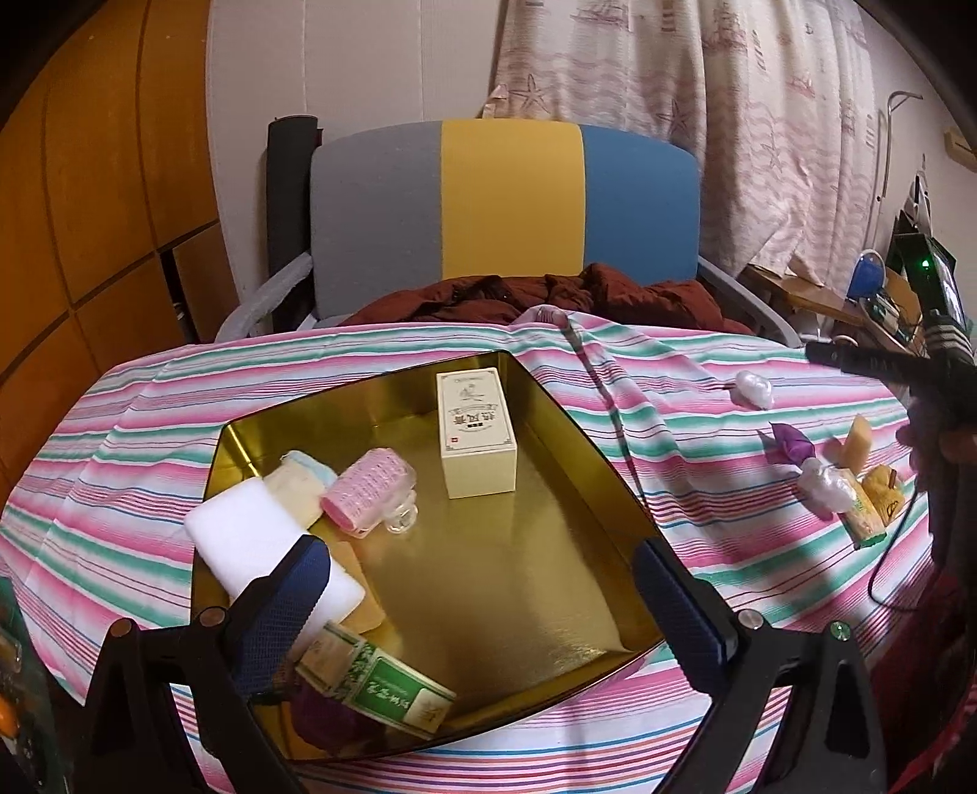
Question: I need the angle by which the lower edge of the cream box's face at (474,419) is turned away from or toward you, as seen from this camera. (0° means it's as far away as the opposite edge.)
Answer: 47 degrees toward me.

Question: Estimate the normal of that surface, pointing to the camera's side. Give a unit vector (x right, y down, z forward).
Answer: (-0.03, -0.77, -0.64)

